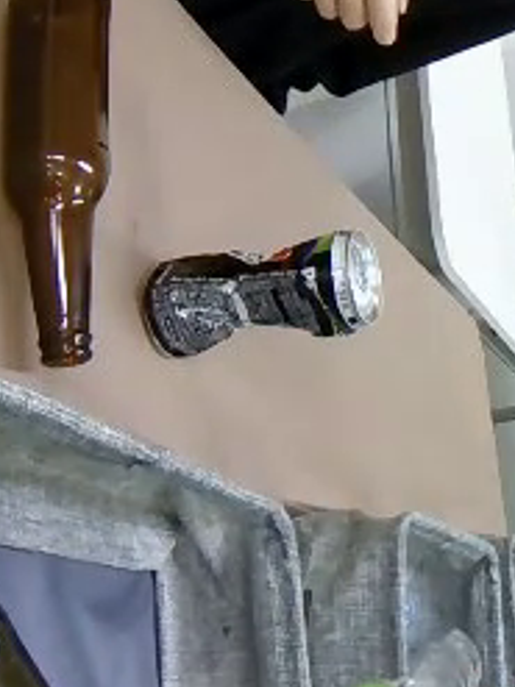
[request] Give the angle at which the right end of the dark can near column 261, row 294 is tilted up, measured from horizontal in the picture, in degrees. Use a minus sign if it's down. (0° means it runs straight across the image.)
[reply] 6
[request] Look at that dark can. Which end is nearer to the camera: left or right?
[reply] the right end
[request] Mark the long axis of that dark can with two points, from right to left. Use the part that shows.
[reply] column 381, row 282 and column 142, row 308
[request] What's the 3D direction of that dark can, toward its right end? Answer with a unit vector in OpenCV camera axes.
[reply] x=0.91, y=-0.08, z=-0.42
